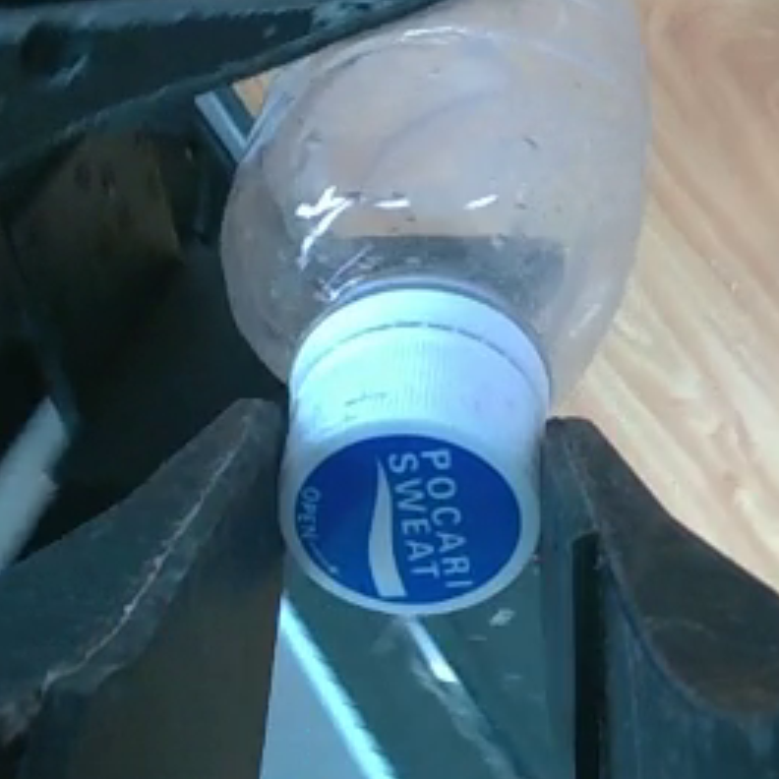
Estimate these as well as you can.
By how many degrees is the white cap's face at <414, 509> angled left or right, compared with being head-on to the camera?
Left by 8°.
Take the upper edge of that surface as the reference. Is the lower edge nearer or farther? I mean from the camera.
Farther.
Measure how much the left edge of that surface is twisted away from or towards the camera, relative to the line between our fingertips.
Away from the camera by 4°.
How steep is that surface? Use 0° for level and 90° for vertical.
39°.
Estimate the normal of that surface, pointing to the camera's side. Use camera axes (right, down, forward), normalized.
[-0.13, 0.47, -0.87]
